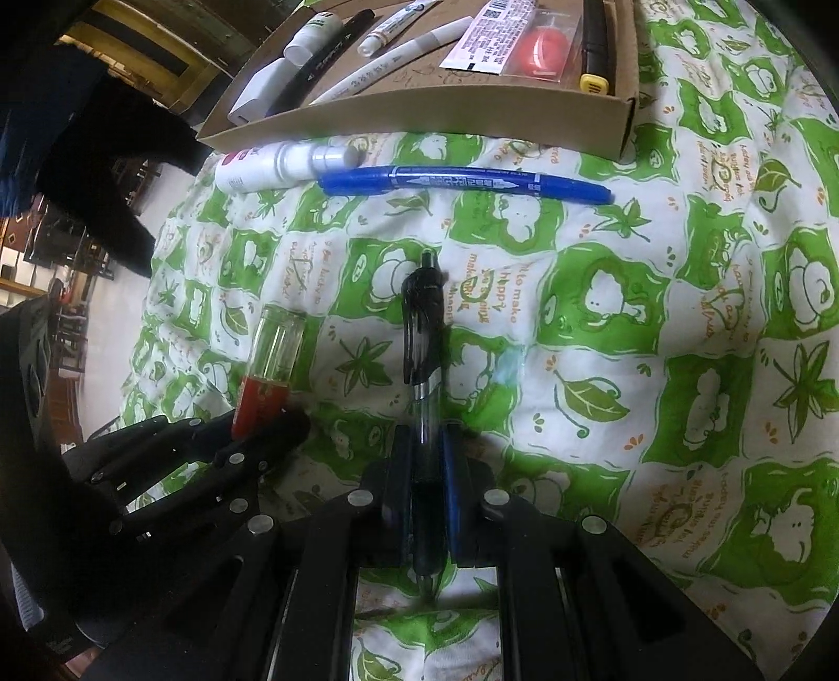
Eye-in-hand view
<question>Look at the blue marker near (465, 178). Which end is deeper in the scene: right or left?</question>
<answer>Left.</answer>
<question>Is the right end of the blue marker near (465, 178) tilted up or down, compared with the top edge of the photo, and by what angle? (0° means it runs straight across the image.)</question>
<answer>3° down.</answer>
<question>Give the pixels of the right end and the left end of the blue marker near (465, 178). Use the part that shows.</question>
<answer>(611, 197) and (318, 184)</answer>
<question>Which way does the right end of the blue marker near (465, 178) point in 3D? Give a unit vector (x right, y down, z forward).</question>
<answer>[0.91, 0.20, -0.38]</answer>
